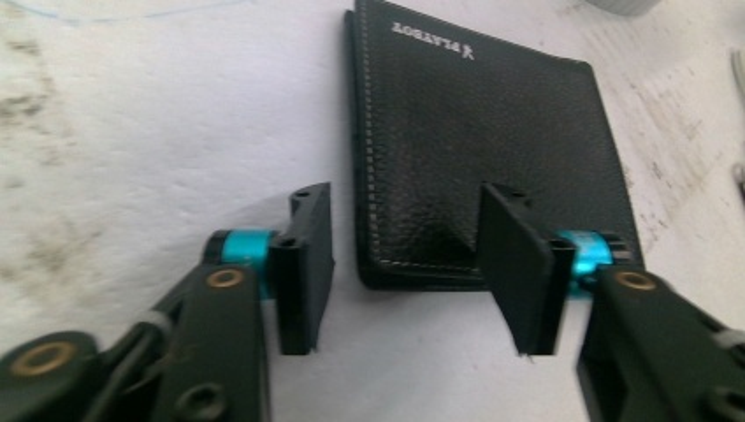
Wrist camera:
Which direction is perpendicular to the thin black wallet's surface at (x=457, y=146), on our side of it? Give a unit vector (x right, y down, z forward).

[0.38, -0.30, -0.88]

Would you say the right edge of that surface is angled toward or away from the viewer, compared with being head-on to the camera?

away from the viewer

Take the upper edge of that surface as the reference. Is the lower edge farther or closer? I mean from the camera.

closer

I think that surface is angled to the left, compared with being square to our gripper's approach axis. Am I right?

no

